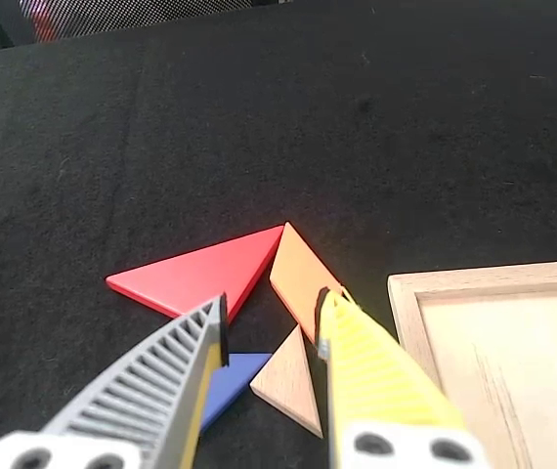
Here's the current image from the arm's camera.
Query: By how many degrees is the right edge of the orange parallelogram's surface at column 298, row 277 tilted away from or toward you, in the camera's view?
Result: 3 deg toward me
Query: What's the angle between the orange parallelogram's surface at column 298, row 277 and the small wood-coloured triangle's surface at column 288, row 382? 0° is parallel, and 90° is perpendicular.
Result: 3 deg
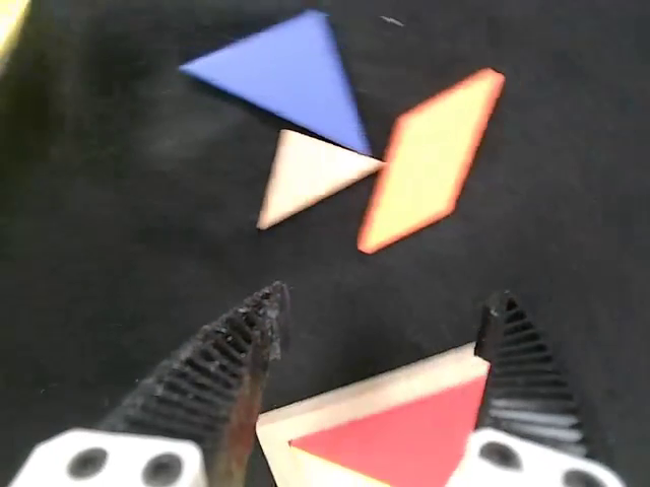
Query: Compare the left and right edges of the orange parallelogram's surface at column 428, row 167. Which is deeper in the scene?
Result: the right edge
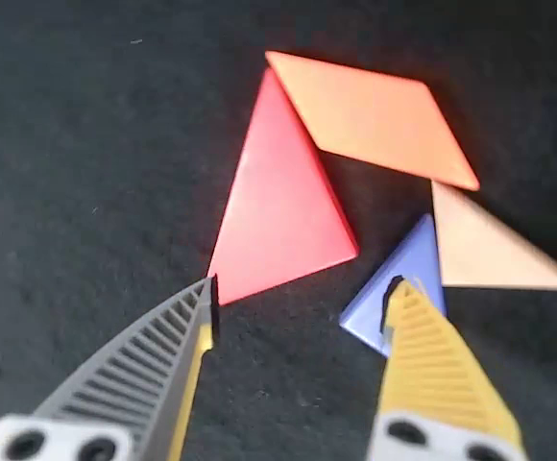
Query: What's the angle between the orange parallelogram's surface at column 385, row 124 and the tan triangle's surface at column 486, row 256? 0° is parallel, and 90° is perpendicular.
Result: 2 deg
